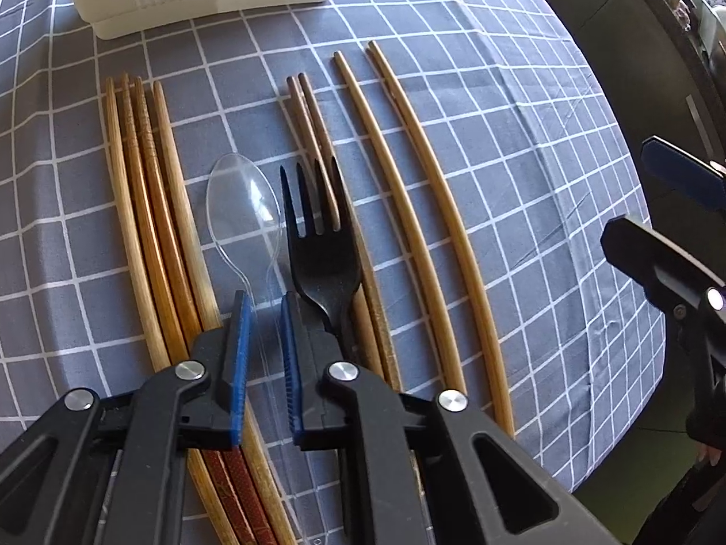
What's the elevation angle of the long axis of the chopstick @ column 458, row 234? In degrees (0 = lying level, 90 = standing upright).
0 deg
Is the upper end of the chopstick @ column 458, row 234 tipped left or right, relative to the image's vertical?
left
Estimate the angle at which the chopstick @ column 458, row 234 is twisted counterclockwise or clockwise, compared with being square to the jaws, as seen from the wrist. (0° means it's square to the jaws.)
counterclockwise by 19 deg
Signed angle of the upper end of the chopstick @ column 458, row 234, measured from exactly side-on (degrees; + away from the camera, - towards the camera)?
-1
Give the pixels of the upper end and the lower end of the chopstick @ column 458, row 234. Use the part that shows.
column 369, row 42 and column 505, row 438
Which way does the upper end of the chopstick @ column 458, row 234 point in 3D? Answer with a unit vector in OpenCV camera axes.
(-0.32, -0.95, -0.02)
